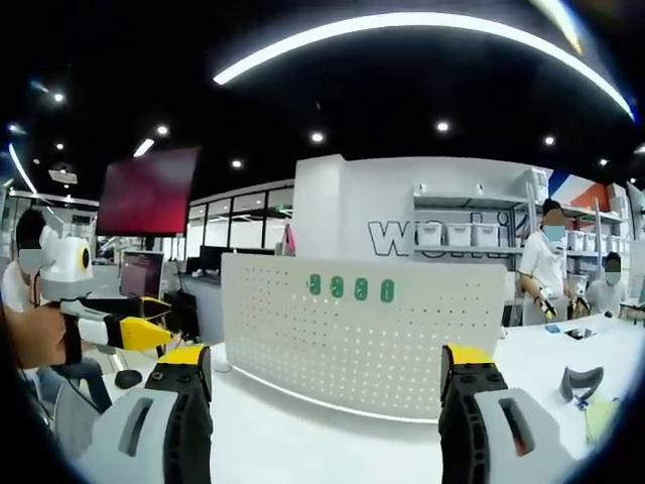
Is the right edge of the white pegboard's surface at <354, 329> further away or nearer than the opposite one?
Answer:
Nearer
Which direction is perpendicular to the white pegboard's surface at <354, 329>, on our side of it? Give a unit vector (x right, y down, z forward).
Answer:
(-0.42, -0.07, -0.90)
